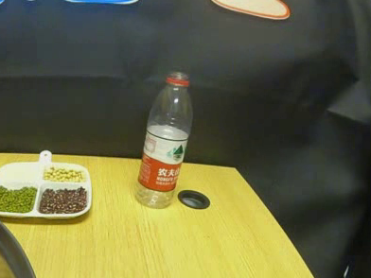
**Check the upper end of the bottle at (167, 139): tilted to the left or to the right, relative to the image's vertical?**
to the right

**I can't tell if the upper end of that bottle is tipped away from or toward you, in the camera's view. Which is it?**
toward me

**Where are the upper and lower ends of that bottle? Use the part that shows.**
(176, 71) and (153, 207)

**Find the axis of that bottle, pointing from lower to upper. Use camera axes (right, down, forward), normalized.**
(0.18, -0.98, -0.12)

